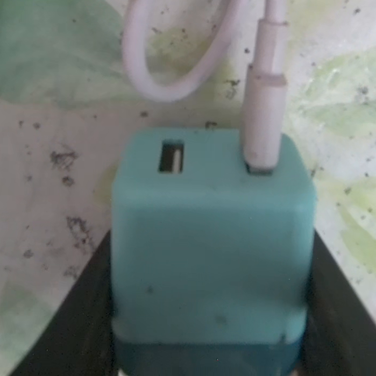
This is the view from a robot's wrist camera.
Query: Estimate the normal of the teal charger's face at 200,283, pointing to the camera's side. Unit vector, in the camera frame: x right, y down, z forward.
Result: [-0.03, 0.52, -0.85]
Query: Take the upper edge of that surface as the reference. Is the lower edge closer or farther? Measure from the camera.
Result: farther
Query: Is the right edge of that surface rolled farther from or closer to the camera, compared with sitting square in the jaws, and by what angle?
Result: farther by 1 degree
